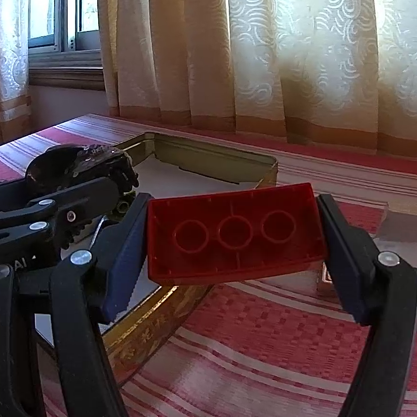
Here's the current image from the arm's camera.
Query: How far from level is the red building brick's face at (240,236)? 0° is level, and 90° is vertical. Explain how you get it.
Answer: Normal (right, down, forward): (-0.12, -0.31, -0.94)
Up: (-0.02, -0.83, -0.55)
Result: 39°
